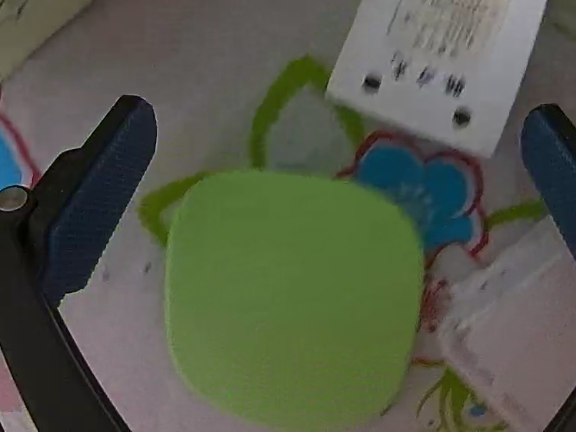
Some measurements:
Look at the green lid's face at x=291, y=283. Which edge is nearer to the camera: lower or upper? the upper edge
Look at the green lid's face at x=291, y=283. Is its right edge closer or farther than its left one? closer
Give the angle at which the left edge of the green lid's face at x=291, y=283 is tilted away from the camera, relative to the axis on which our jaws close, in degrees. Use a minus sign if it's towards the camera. 6
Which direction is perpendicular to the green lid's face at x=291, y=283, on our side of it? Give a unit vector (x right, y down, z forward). (-0.19, 0.26, -0.95)
